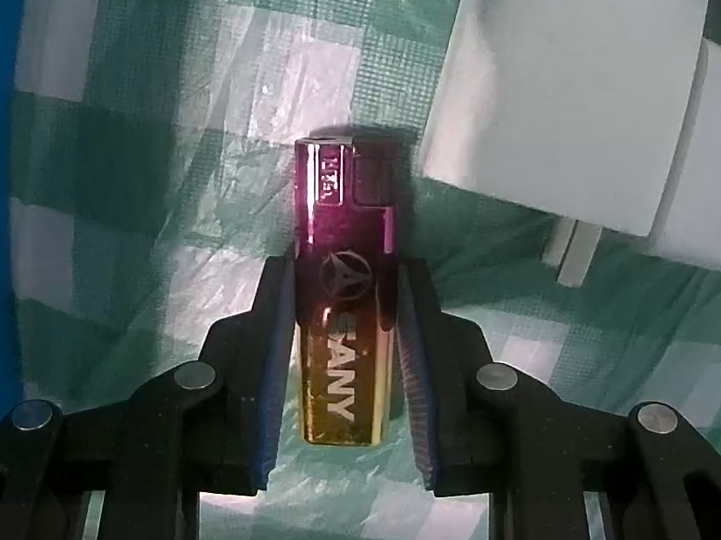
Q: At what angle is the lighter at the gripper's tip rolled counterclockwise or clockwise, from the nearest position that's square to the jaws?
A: 0 degrees.
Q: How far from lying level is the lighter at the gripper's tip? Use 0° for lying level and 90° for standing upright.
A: 3 degrees.
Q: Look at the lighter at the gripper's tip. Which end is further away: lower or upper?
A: The lower end.
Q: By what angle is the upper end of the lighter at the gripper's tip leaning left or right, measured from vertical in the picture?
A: 0 degrees.
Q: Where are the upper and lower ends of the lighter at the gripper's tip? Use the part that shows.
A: [344, 135] and [343, 445]
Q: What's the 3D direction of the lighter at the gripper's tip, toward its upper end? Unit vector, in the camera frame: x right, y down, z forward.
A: (0.01, -0.96, -0.28)
